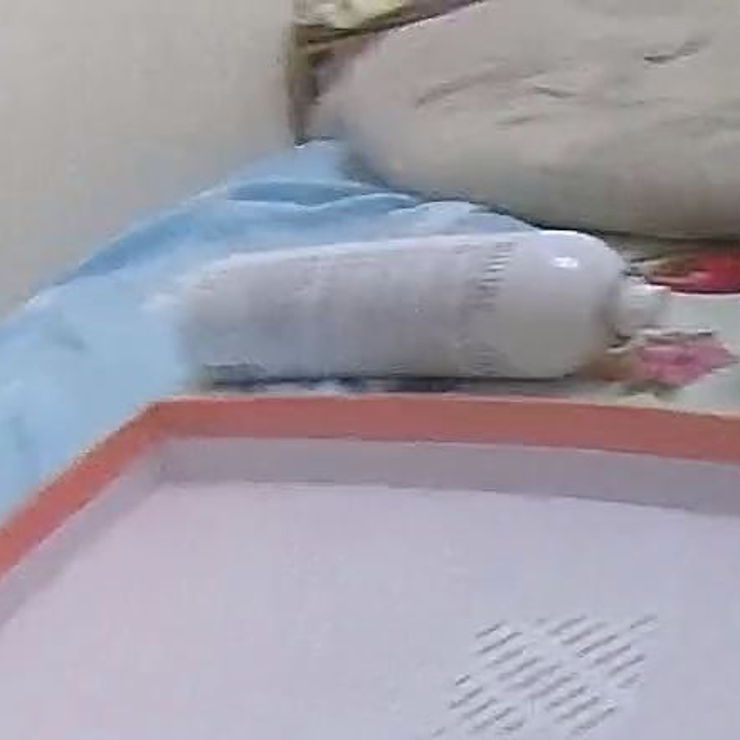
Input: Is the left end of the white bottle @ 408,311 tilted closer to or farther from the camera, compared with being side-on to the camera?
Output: farther
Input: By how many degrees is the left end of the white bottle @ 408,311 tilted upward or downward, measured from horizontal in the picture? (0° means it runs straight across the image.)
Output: 2° down
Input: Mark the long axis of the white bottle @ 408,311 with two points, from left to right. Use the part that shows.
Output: 169,328 and 651,315
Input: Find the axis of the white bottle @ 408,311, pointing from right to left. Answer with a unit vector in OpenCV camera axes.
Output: (-0.82, -0.06, 0.57)
